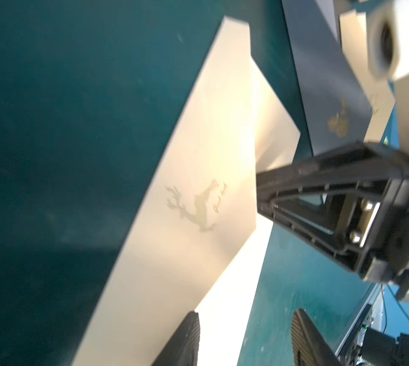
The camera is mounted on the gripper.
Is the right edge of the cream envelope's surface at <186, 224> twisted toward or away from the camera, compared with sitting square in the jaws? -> away
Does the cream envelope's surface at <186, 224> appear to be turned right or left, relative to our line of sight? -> right
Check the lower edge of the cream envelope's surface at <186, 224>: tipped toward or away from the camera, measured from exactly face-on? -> away
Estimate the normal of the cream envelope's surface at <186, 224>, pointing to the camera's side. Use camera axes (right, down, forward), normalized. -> x=0.56, y=0.09, z=-0.83
